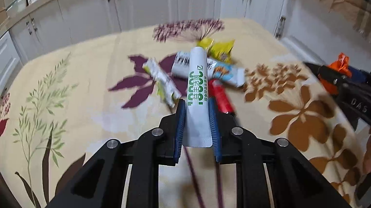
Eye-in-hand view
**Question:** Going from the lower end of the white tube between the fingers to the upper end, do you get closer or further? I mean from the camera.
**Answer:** further

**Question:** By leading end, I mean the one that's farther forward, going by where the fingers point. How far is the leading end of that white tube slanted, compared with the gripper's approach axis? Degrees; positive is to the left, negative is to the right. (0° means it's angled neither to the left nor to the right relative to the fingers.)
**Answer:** -2

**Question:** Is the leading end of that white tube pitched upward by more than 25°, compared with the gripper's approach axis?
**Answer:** yes

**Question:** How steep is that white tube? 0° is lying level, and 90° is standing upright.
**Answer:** 8°

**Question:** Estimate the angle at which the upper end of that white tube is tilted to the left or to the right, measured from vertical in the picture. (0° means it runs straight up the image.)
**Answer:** to the right by 1°

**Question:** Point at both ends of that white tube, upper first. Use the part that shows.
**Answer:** 198,46 and 196,147

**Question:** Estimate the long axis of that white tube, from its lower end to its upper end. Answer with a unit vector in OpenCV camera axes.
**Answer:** x=0.06, y=-0.90, z=0.43

